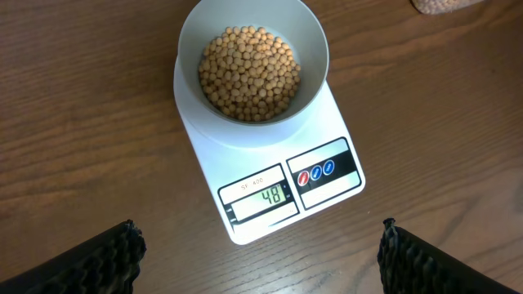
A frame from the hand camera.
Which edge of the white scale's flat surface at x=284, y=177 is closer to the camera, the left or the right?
left
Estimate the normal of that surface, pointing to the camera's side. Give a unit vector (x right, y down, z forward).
x=0.14, y=-0.01, z=-0.99
